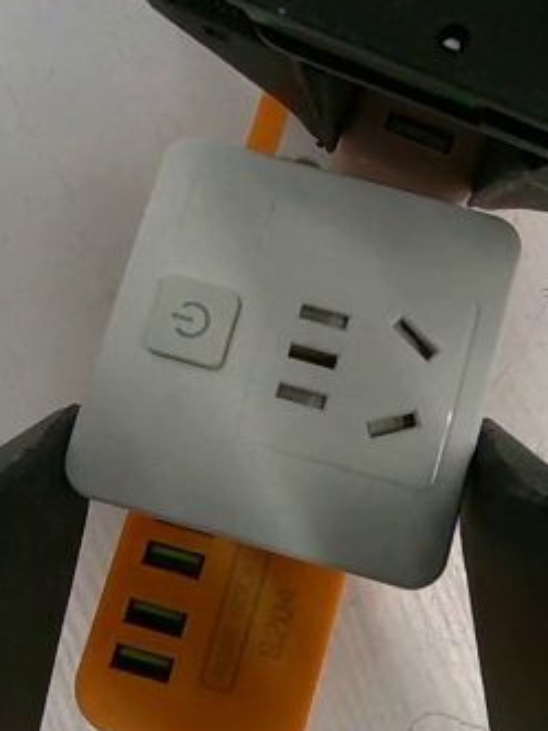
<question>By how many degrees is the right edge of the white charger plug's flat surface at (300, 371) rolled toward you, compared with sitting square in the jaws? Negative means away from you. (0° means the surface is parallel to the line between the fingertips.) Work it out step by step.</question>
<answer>Normal (right, down, forward): [-0.01, -0.16, -0.99]
Line between the fingertips: [1.00, 0.01, -0.04]
Result: -2</answer>
